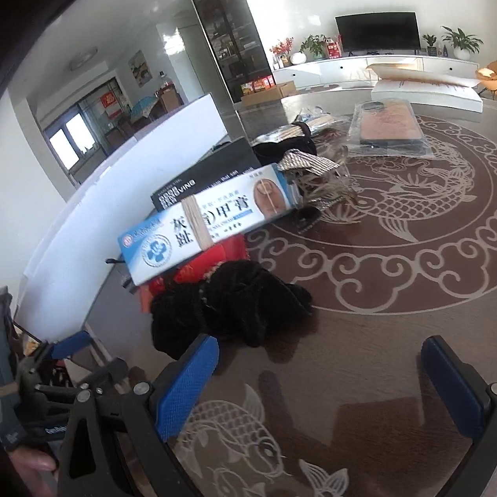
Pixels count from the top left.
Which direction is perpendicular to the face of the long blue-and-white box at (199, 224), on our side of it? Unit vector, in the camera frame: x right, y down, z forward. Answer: x=0.08, y=-0.10, z=-0.99
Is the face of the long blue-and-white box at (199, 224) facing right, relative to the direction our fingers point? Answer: Yes
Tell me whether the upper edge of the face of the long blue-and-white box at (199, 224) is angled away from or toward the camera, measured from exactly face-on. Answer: Away
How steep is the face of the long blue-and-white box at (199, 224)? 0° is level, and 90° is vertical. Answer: 48°
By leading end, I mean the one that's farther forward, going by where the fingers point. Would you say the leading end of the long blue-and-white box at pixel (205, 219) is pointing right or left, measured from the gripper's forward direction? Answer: Right
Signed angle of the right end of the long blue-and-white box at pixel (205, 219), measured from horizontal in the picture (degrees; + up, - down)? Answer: 27
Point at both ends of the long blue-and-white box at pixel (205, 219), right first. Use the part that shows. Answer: (290, 181) and (125, 266)
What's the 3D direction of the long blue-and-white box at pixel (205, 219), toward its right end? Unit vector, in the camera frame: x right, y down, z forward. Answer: x=0.89, y=-0.45, z=0.12
